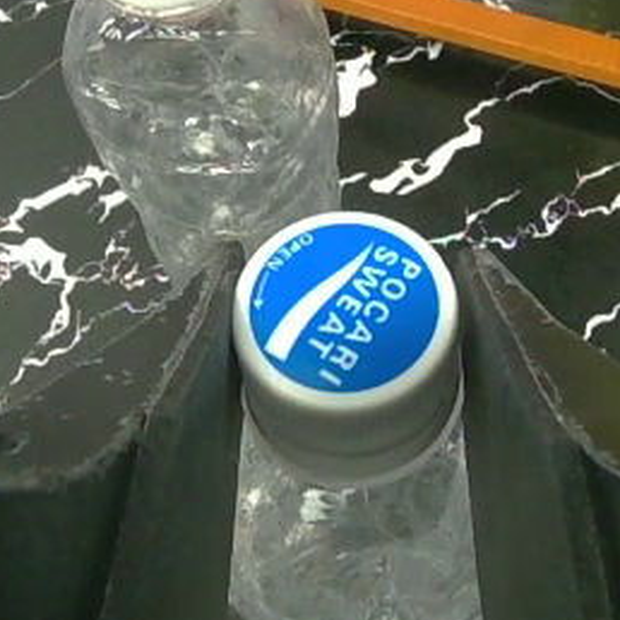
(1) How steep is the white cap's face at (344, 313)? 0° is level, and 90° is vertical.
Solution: 3°
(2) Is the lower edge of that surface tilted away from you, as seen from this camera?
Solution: No
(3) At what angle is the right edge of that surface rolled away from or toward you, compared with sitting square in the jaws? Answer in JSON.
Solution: {"direction": "toward", "degrees": 2}
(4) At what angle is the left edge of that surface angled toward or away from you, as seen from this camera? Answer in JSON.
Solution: {"direction": "away", "degrees": 4}
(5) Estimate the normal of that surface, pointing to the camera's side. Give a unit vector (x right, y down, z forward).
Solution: (-0.09, -0.43, -0.90)
